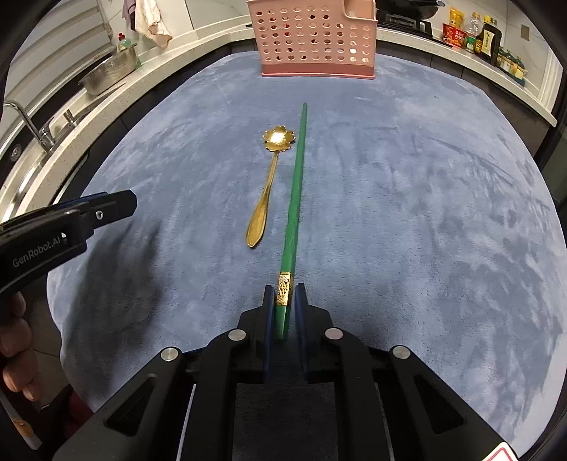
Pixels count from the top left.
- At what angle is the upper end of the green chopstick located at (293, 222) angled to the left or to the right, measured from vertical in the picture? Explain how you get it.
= Ends: upper (305, 102); lower (279, 341)
Result: to the right by 6 degrees
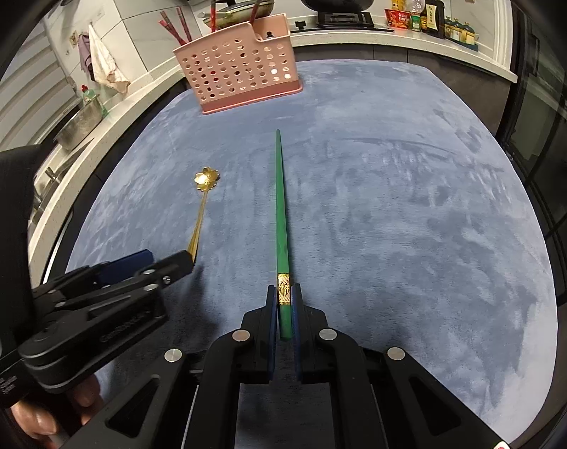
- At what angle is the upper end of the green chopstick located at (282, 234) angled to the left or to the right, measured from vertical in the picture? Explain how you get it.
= Ends: upper (277, 129); lower (286, 340)
Result: to the left by 2 degrees
